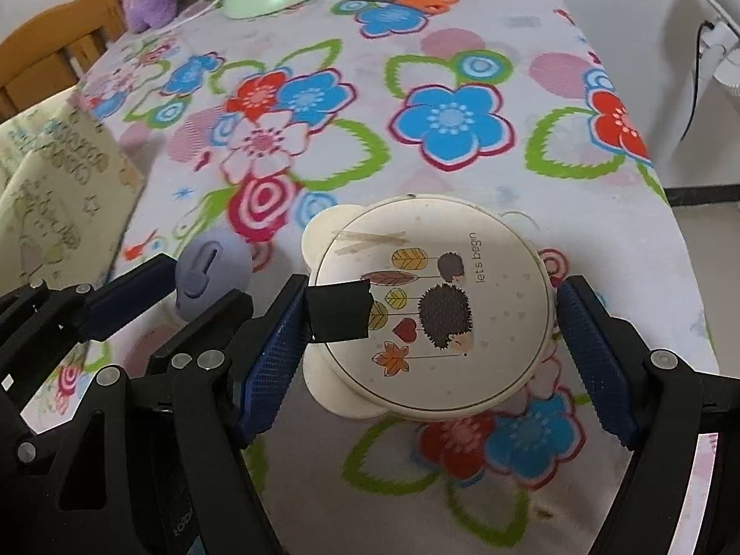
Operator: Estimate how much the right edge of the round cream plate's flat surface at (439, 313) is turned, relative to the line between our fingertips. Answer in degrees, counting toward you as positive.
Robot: -6
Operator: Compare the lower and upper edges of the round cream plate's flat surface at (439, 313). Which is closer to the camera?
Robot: the lower edge
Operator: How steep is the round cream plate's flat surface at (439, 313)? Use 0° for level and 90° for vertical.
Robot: 10 degrees
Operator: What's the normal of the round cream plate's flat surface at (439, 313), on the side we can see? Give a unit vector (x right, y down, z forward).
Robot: [-0.04, -0.43, -0.90]
